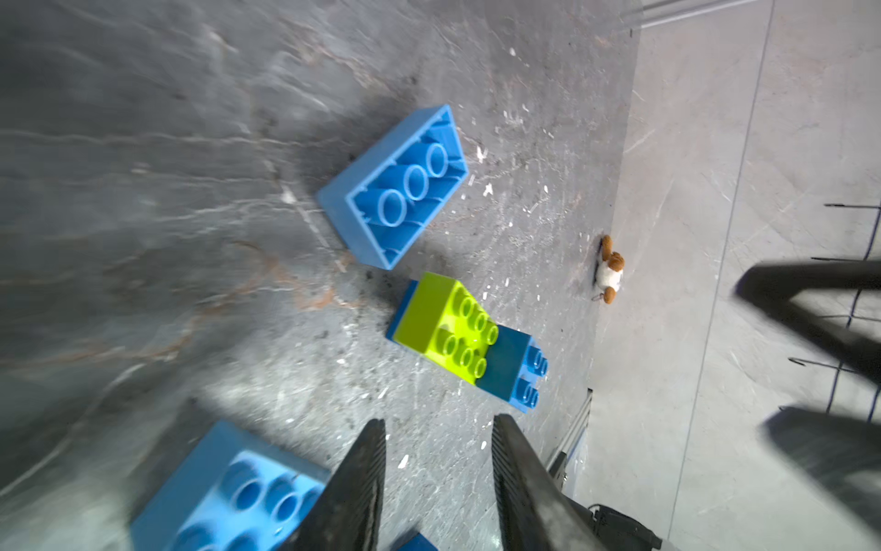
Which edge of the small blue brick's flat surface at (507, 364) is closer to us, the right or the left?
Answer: Right
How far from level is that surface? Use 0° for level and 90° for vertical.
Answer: 86 degrees
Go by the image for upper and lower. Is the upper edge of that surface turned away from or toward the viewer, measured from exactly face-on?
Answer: Away
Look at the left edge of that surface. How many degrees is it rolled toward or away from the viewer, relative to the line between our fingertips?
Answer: Away by 25 degrees
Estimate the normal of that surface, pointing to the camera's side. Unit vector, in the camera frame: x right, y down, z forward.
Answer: x=-0.42, y=-0.40, z=-0.81
